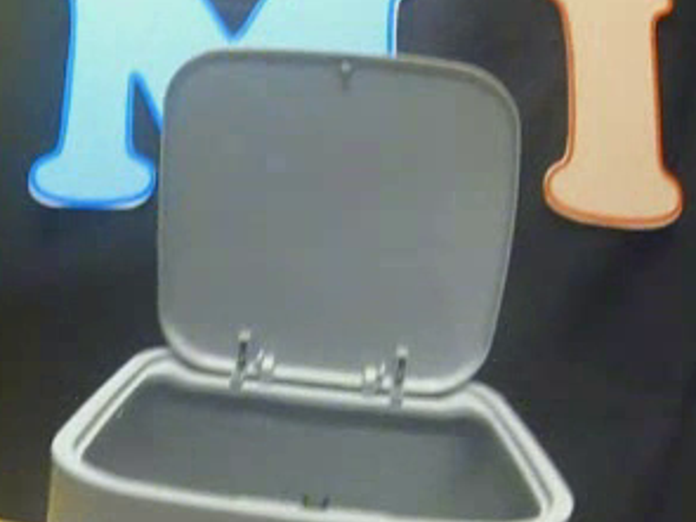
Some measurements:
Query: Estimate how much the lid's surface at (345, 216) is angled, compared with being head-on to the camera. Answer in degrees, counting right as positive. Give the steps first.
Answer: Normal (right, down, forward): (0.11, 0.22, -0.97)
Result: 6
